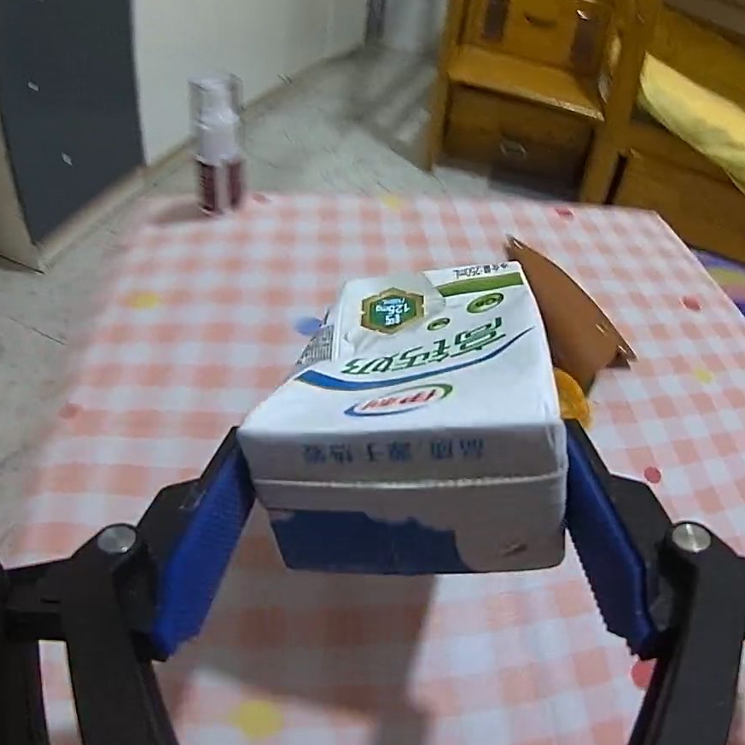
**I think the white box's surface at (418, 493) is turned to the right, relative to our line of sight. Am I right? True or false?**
false

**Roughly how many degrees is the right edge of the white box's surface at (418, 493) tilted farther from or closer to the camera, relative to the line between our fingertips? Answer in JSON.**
{"direction": "closer", "degrees": 10}

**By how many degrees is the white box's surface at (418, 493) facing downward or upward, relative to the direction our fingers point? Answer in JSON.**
{"direction": "down", "degrees": 1}

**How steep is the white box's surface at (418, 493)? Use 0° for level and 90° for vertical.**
68°

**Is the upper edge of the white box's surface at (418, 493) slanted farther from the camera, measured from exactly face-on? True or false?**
false

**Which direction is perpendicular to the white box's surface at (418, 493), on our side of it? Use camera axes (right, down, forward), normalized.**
[-0.21, 0.40, -0.89]

